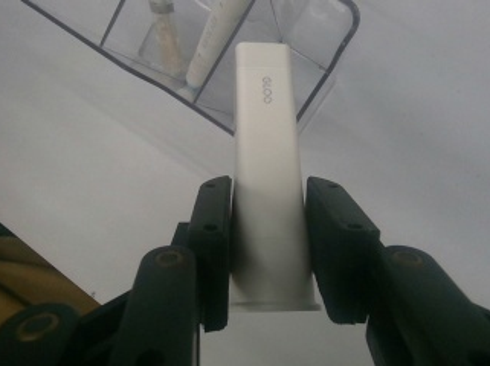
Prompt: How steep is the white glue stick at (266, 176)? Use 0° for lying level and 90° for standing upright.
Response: 22 degrees

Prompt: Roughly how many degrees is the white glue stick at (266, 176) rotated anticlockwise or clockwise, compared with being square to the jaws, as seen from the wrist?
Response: 0 degrees

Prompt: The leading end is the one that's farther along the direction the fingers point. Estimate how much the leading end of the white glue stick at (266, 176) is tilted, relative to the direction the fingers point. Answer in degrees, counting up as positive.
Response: 56

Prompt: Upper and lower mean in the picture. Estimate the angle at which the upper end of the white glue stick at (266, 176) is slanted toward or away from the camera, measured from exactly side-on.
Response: 19 degrees away

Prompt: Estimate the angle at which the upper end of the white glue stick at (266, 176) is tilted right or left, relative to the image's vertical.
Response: 2 degrees left

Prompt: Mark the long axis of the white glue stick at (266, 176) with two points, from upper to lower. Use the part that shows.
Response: (262, 41) and (270, 310)

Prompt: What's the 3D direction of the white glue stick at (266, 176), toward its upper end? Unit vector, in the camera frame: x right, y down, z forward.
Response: [-0.01, -0.96, 0.27]

